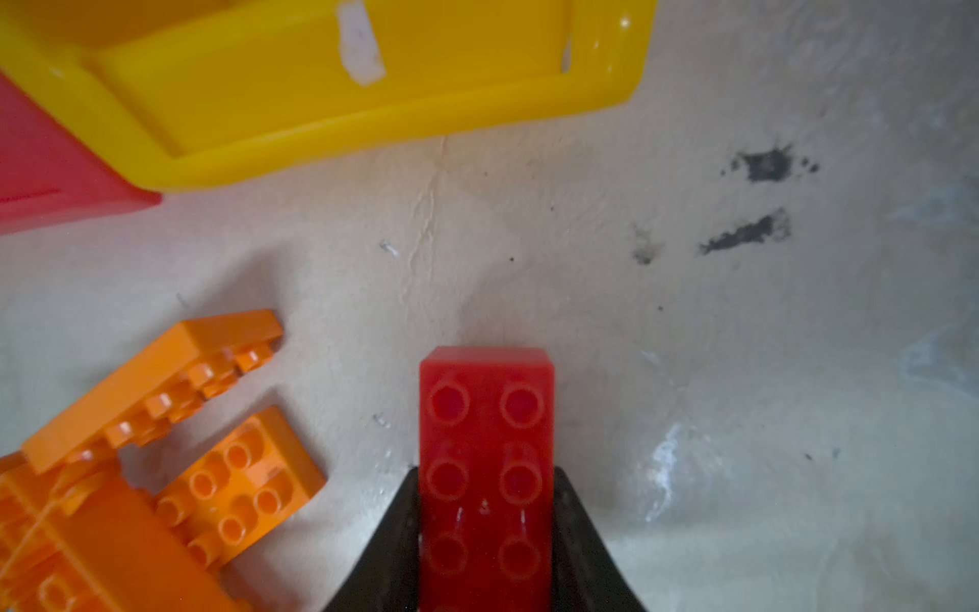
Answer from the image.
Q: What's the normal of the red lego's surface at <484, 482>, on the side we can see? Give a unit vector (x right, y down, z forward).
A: x=-0.05, y=-0.03, z=-1.00
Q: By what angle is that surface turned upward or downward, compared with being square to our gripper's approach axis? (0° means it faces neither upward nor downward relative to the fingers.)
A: up by 29°
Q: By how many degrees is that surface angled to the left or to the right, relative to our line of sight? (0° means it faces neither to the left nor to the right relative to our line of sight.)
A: left by 4°
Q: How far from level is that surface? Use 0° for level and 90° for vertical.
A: 7°
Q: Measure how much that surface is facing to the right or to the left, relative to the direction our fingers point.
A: left by 5°
